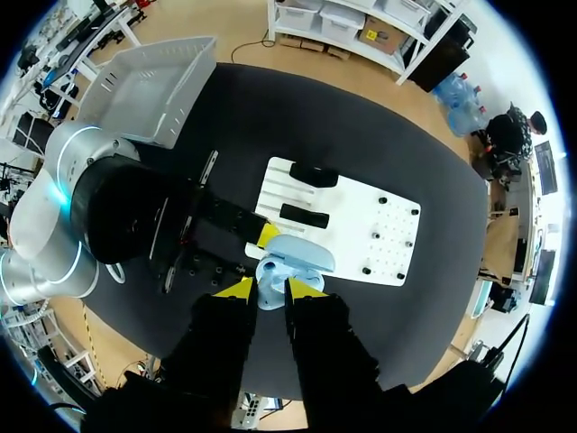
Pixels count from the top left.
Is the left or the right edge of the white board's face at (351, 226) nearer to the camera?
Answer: the left edge
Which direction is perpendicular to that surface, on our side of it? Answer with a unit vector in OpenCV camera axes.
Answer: [0.08, -0.03, -1.00]
